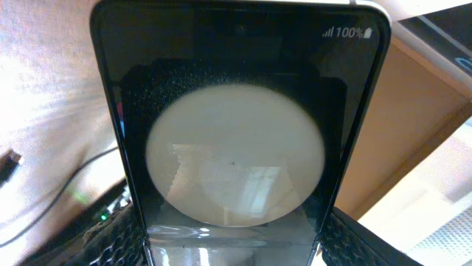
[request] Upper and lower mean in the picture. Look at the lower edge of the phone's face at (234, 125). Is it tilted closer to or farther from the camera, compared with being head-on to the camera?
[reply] Farther.
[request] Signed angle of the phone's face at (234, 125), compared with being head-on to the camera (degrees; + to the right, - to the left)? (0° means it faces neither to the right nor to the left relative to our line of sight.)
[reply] -1
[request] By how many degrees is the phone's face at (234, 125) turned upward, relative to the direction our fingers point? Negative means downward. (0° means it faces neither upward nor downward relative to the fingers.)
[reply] -2
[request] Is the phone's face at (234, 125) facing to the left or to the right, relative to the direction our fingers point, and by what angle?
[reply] 0°.
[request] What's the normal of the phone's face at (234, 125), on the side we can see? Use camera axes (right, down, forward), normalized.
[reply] x=-0.01, y=0.46, z=-0.89
